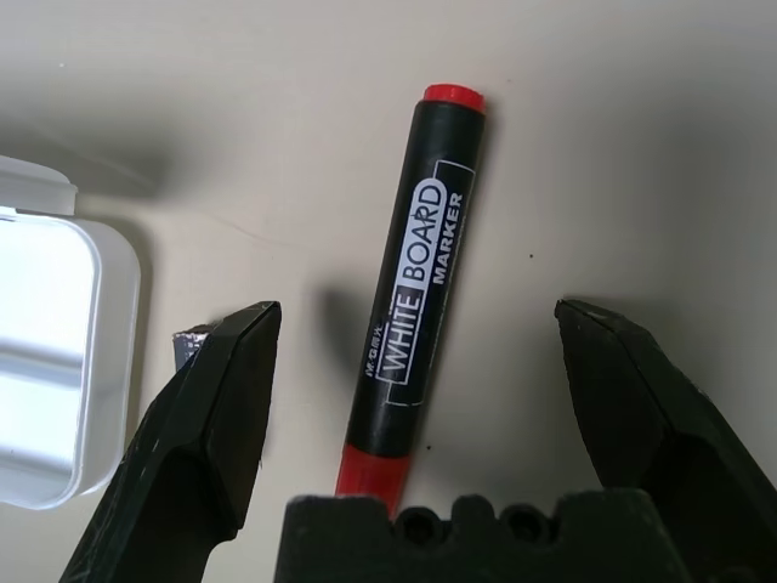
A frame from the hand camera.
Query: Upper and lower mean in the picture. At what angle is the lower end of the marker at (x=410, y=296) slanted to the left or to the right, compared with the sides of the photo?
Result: 12 degrees to the left
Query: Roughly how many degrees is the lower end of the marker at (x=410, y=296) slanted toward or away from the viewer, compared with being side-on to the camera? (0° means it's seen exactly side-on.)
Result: 6 degrees away from the viewer
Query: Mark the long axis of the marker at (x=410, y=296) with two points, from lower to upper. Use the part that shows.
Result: (x=364, y=508) and (x=456, y=85)
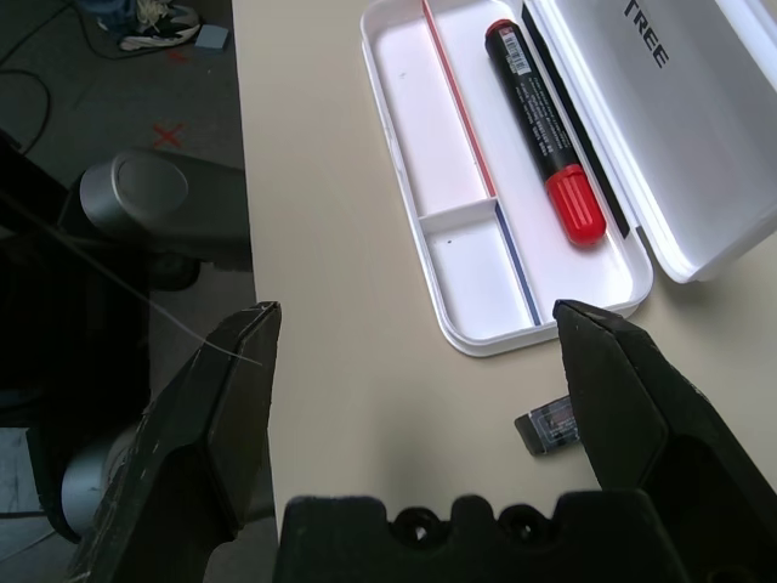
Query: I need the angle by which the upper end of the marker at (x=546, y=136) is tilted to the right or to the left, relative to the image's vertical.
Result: 24 degrees to the left
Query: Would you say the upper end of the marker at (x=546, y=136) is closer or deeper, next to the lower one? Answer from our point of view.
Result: Deeper
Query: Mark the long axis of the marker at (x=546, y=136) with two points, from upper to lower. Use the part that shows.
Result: (x=495, y=22) and (x=593, y=245)
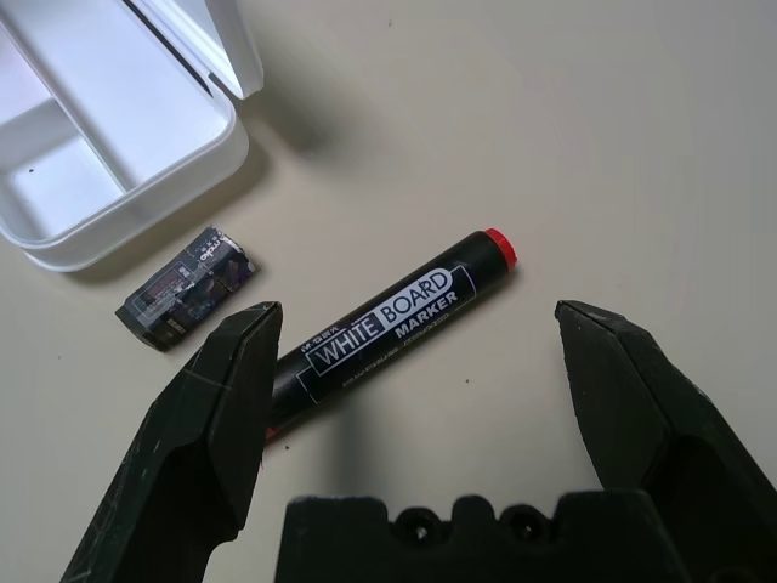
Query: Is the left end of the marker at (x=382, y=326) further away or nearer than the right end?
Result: Nearer
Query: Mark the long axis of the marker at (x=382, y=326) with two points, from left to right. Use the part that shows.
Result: (x=253, y=414) and (x=508, y=241)
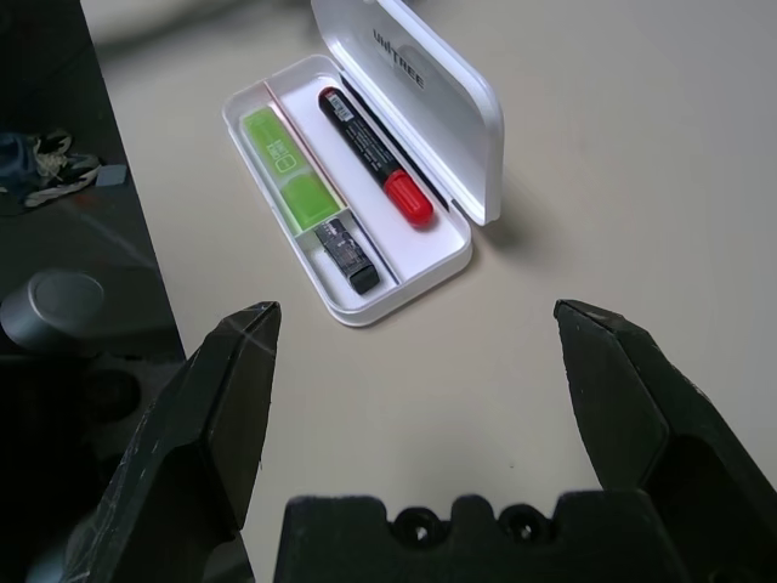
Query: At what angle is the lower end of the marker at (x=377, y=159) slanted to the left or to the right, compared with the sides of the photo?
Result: 38 degrees to the right
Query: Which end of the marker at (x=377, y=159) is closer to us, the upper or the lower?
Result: The lower end
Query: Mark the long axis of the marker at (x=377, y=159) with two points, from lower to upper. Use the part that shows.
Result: (x=428, y=223) and (x=323, y=90)
